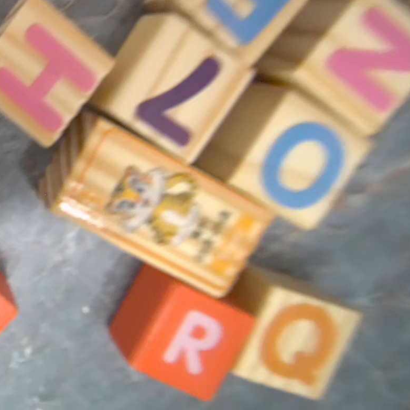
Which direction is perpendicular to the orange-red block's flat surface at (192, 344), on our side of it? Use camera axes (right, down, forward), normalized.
x=0.58, y=0.35, z=-0.73
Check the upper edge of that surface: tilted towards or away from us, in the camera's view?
towards us
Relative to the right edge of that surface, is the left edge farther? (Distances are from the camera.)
no
